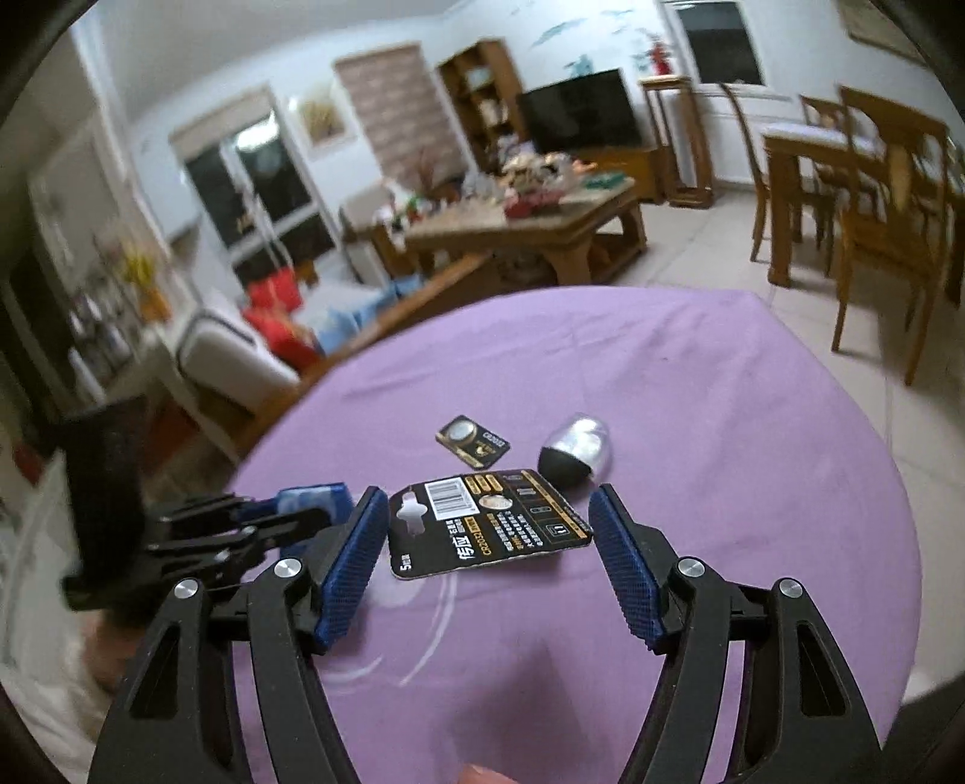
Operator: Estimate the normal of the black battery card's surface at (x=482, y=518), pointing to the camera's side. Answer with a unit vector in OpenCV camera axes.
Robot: (-0.01, -0.92, -0.39)
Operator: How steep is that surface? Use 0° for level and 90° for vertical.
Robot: 26°
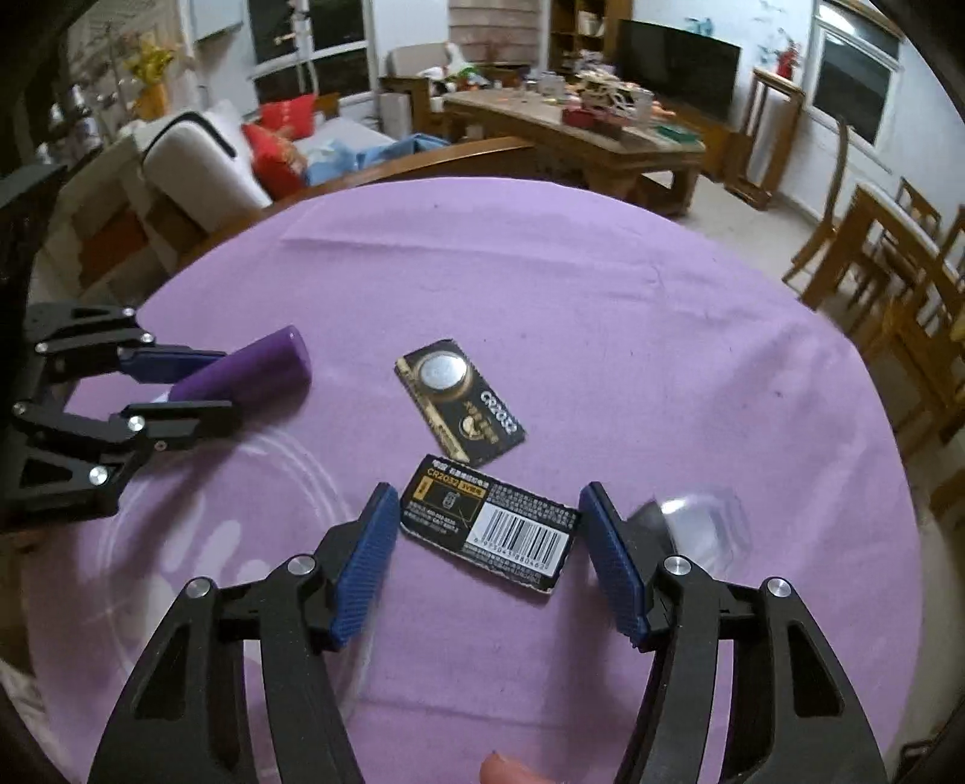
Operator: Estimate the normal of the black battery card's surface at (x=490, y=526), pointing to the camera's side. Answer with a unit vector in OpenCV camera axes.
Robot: (-0.03, -0.55, -0.84)
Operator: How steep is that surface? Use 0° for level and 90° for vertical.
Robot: 0°
